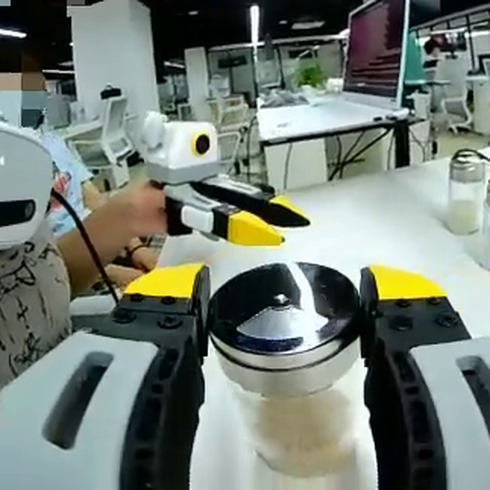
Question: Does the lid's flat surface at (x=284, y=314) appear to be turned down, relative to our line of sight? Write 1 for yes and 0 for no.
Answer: 0

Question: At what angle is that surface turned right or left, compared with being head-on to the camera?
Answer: 9 degrees left

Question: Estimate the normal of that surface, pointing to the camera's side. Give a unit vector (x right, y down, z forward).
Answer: x=-0.17, y=-0.80, z=-0.58

